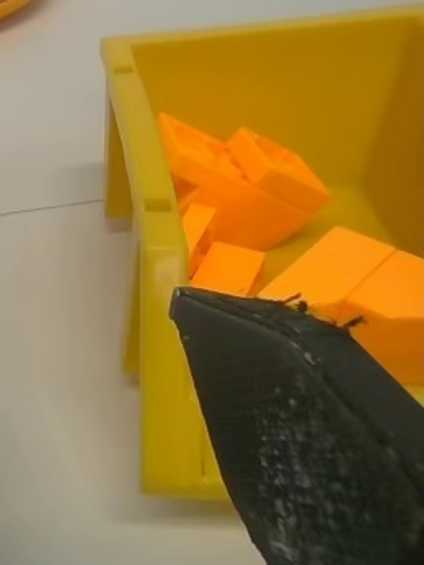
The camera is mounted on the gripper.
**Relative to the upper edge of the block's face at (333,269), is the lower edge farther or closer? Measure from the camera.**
Closer

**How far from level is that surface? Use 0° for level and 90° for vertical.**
4°

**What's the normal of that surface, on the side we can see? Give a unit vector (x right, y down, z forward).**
[0.07, -0.71, -0.70]

